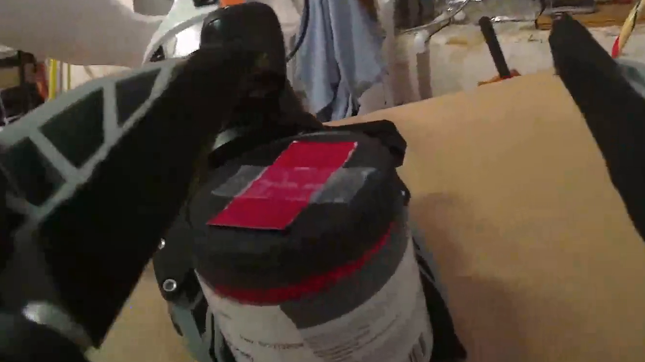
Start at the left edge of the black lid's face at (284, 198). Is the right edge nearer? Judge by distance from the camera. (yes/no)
Yes.
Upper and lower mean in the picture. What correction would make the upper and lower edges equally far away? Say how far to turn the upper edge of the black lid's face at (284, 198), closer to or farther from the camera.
Turn it closer to the camera by 58 deg.
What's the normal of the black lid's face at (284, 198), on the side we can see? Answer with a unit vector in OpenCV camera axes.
(-0.22, -0.84, -0.50)
